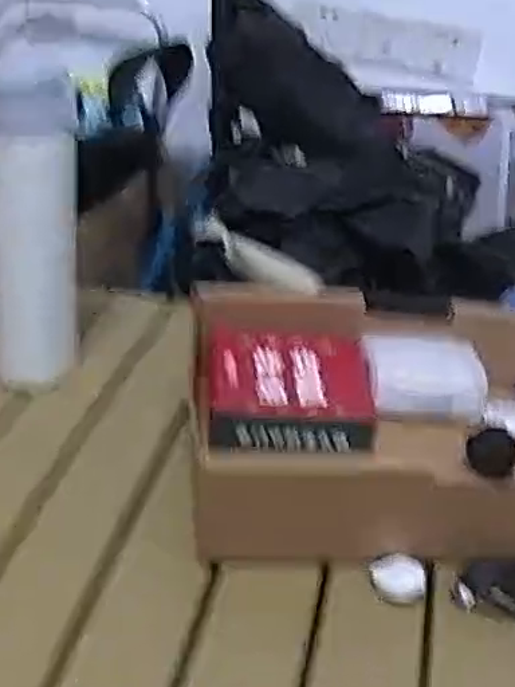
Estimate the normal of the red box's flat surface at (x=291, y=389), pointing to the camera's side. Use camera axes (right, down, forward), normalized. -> [0.08, -0.86, -0.50]
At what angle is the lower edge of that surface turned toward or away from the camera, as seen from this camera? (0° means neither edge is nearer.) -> 57 degrees toward the camera
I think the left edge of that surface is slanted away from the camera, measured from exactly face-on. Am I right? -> no
